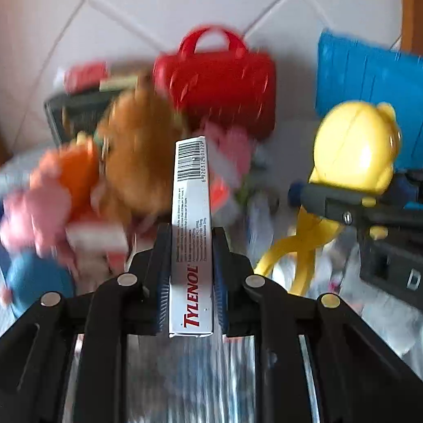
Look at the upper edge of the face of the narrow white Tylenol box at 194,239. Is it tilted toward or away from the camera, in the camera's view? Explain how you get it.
Normal (right, down, forward): x=-0.08, y=-0.44, z=-0.90
Result: away from the camera
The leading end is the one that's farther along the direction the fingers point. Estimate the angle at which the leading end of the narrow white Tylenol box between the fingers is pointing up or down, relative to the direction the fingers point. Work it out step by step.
Ends: upper 192,136; lower 191,336
Axis, lower to upper (right, down, forward): x=-0.04, y=-0.90, z=0.44
Fingers: x=-0.09, y=-0.43, z=0.90
Result: 38 degrees up
